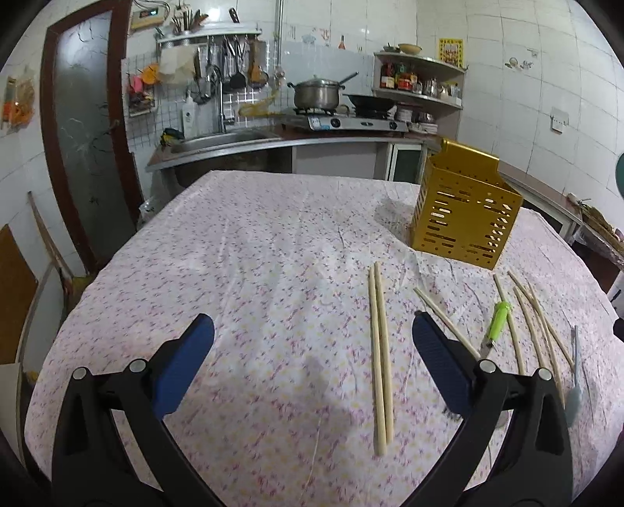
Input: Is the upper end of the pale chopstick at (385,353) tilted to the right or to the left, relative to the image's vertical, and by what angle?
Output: Left by 4°
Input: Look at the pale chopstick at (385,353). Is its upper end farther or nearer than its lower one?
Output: Farther
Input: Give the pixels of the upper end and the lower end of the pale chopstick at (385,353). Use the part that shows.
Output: (375,261) and (388,443)
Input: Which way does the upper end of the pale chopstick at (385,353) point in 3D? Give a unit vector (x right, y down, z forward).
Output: [0.12, -0.59, 0.80]
